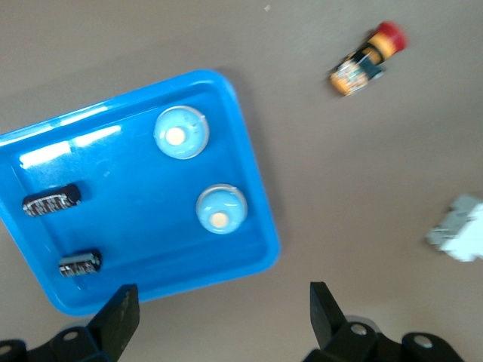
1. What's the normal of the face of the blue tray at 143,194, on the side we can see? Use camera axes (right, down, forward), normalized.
(-0.01, 0.29, -0.96)
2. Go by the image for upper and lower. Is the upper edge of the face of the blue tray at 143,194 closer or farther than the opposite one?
Closer.
